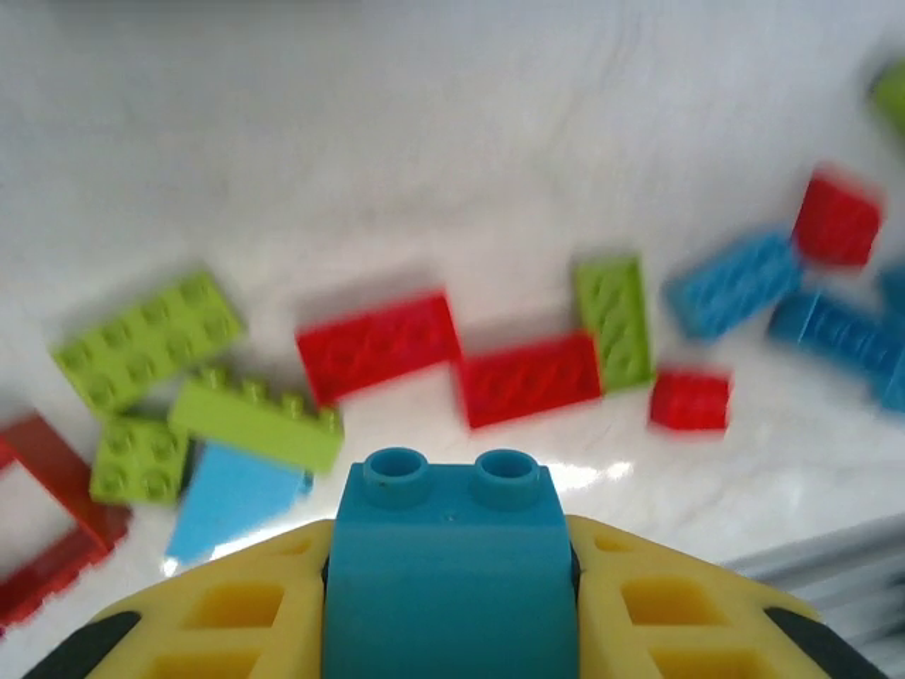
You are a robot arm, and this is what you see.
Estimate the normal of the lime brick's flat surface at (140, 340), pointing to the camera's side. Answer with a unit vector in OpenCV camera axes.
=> x=0.22, y=0.08, z=-0.97
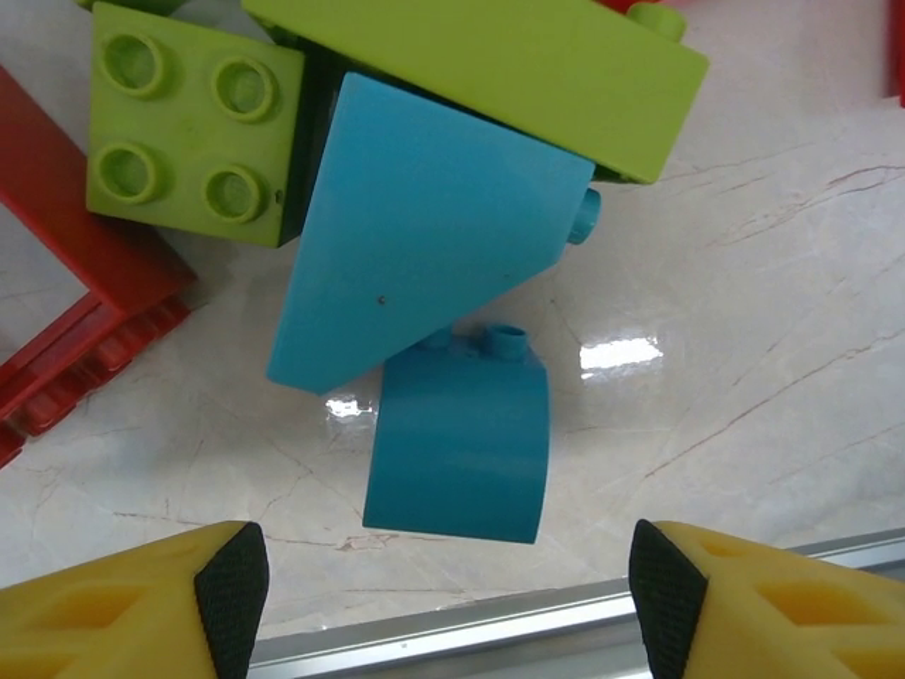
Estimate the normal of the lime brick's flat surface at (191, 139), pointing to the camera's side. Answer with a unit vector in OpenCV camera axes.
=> x=0.04, y=0.26, z=-0.96
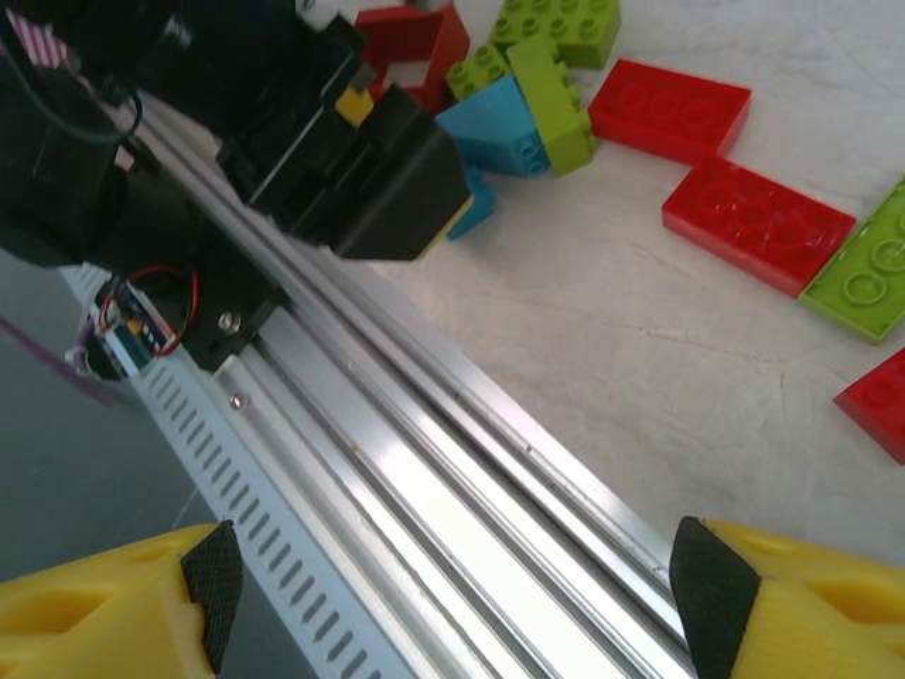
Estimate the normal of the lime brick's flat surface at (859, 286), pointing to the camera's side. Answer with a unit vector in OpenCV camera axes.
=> x=-0.38, y=-0.29, z=-0.88
